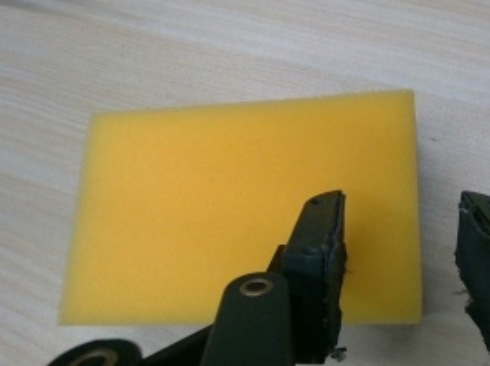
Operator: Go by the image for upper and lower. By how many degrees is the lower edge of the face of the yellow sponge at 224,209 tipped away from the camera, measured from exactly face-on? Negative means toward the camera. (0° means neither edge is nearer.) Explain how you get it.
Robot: Normal (right, down, forward): x=-0.37, y=-0.24, z=-0.90
Result: -11
